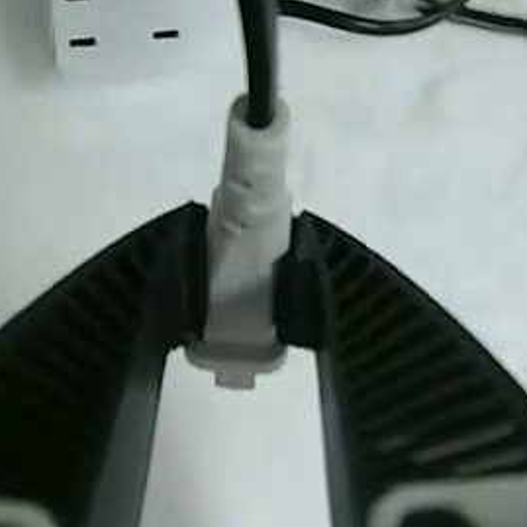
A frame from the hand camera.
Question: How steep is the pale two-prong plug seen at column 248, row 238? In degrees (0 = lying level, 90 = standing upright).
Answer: 29 degrees

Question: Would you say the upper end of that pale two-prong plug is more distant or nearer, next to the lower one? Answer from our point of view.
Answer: Nearer

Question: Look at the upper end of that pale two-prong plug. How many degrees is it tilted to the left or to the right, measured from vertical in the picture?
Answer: 5 degrees right

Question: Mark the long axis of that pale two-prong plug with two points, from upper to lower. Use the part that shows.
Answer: column 261, row 96 and column 234, row 388

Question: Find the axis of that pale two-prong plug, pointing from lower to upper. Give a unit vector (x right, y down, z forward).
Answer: x=0.09, y=-0.81, z=-0.58

